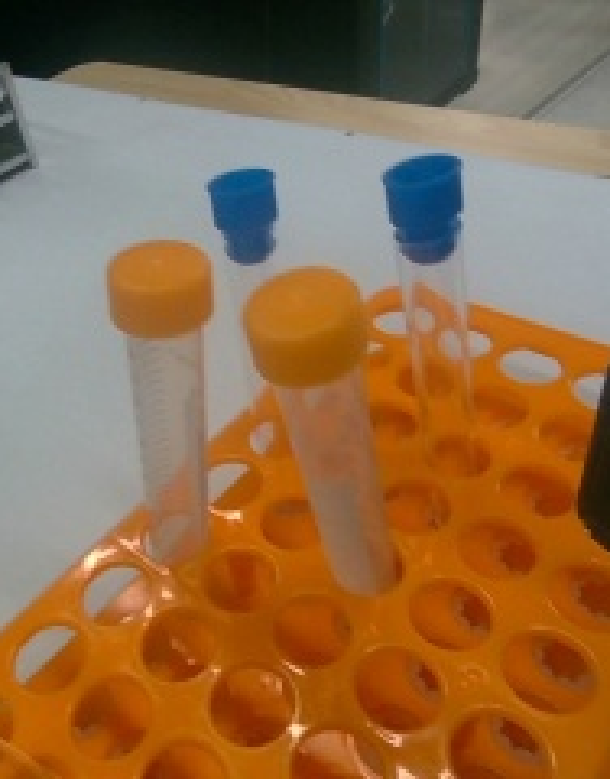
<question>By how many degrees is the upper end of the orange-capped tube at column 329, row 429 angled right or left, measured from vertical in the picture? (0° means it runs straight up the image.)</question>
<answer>left by 14 degrees</answer>
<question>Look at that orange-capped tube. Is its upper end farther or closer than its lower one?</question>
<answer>closer</answer>
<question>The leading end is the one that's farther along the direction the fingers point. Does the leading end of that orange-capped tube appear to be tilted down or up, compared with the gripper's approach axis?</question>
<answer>down</answer>
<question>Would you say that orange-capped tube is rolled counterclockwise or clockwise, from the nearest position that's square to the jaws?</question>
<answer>counterclockwise</answer>
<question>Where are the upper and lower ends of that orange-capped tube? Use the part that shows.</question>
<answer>column 291, row 271 and column 369, row 595</answer>
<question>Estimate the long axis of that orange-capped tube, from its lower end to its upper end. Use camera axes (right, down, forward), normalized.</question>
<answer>x=-0.18, y=-0.69, z=-0.70</answer>
